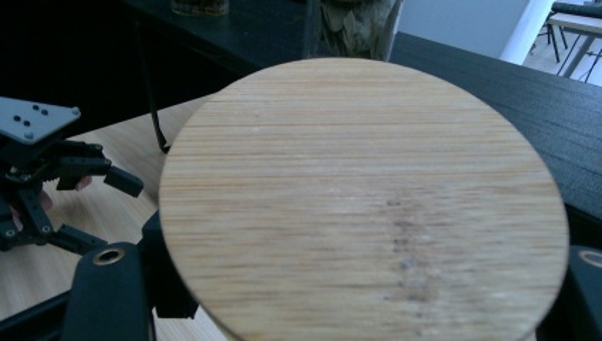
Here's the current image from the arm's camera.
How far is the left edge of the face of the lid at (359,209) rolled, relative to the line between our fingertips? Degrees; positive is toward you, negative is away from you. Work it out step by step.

Normal (right, down, forward): [0.01, -0.60, -0.80]
Line between the fingertips: [1.00, 0.01, 0.01]
Result: 0

